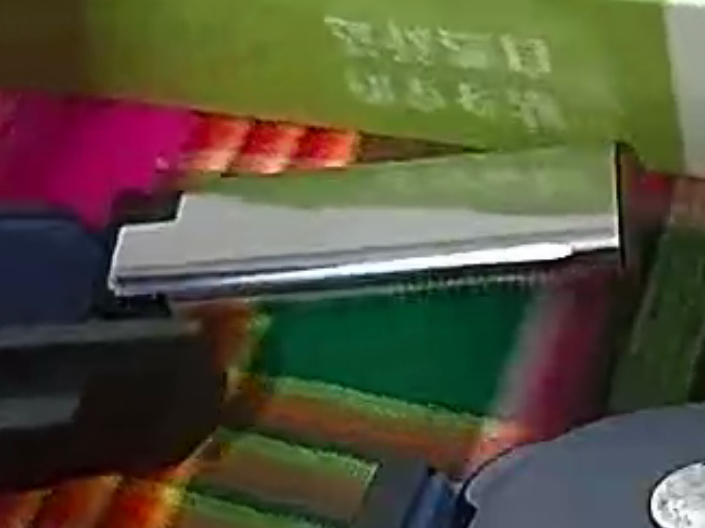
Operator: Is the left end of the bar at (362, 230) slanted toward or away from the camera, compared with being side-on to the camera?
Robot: Away from the camera
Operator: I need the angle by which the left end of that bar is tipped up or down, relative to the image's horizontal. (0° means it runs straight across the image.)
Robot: Down by 7 deg
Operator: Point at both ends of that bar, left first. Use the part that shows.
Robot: (105, 259) and (619, 200)
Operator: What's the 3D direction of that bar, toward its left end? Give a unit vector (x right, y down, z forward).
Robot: [-0.97, 0.11, 0.22]
